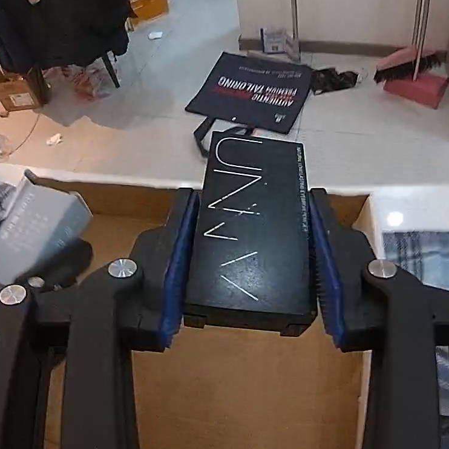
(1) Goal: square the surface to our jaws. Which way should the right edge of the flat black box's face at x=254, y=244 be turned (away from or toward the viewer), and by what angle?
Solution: Turn it toward the viewer by 6°.
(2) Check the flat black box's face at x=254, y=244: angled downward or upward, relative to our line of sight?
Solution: Upward.
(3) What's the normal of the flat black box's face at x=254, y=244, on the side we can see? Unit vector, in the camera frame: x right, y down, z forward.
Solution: [0.06, -0.54, -0.84]
